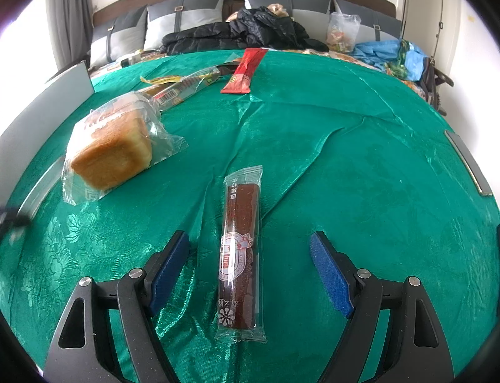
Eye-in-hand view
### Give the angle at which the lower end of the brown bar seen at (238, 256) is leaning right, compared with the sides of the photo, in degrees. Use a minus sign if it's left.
-3

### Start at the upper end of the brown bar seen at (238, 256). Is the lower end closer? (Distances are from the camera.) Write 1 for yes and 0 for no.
1

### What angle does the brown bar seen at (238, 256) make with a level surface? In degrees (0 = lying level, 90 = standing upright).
1 deg

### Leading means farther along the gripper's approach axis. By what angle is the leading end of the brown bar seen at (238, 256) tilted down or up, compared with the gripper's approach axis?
38 deg up

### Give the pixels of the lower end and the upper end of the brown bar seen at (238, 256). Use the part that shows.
(235, 328) and (242, 183)

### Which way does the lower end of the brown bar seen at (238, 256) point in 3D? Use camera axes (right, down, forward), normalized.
[-0.02, 0.82, -0.57]

